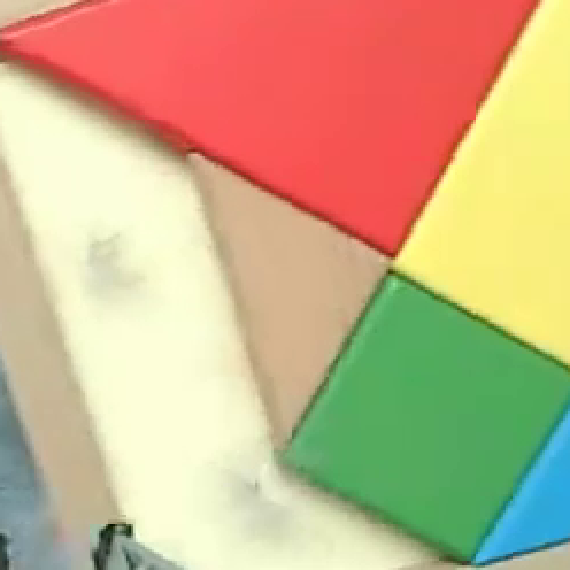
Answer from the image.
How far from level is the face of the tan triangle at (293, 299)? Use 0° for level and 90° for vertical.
2 degrees

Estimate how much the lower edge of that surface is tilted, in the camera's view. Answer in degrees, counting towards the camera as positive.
-4

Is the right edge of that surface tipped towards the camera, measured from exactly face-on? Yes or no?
No

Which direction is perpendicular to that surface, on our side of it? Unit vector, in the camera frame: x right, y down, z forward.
[0.14, 0.05, -0.99]

